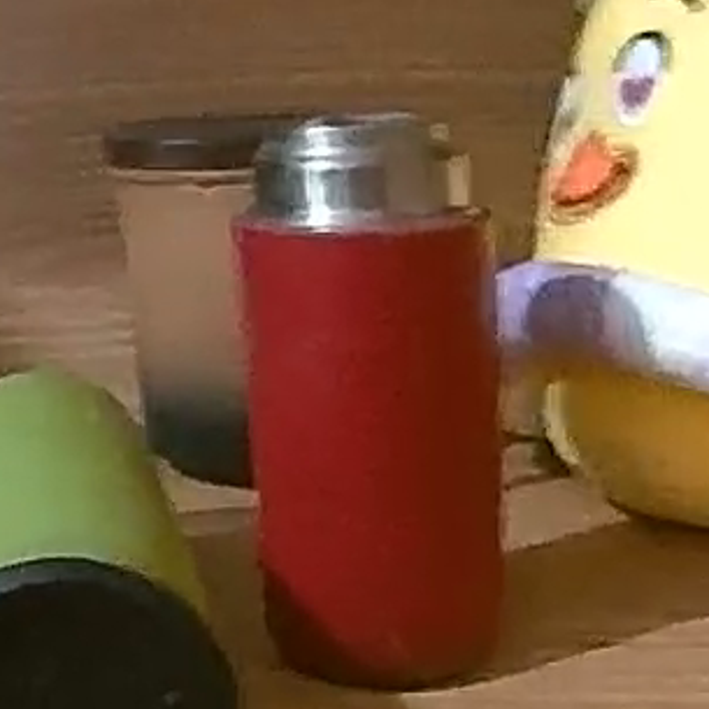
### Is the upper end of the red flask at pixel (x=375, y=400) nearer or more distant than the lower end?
Nearer.

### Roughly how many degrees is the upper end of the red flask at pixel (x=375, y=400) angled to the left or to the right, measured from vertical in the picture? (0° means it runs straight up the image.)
Left by 2 degrees.

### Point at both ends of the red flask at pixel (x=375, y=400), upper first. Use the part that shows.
(x=356, y=117) and (x=377, y=684)

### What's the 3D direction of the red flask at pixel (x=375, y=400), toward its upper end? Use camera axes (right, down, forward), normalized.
(-0.02, -0.98, -0.19)

